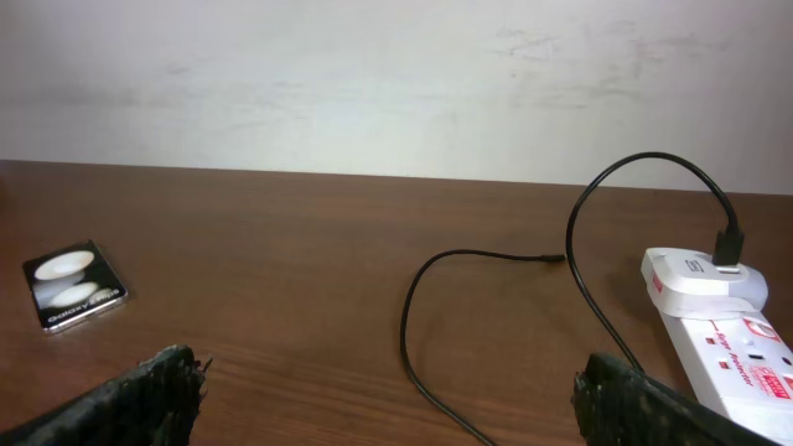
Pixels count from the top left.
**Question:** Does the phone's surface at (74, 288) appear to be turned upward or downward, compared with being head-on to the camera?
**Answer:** Upward

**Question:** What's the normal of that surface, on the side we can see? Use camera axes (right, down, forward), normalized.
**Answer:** x=-0.04, y=-0.86, z=-0.50

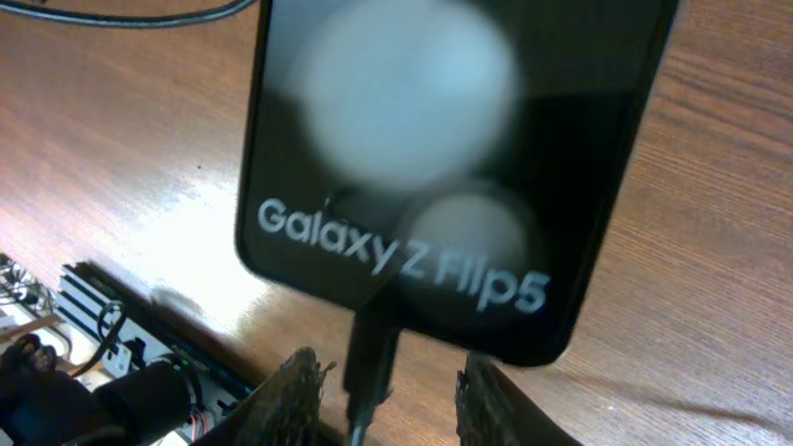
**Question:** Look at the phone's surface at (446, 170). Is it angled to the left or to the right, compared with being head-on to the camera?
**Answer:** To the left

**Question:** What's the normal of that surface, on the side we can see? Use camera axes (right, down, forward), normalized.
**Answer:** x=-0.28, y=0.11, z=-0.95

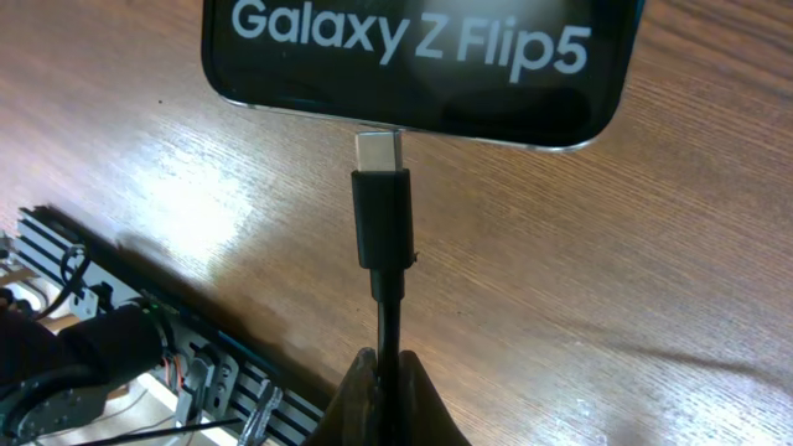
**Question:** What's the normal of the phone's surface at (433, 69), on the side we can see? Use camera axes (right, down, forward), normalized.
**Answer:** x=-0.18, y=0.16, z=-0.97

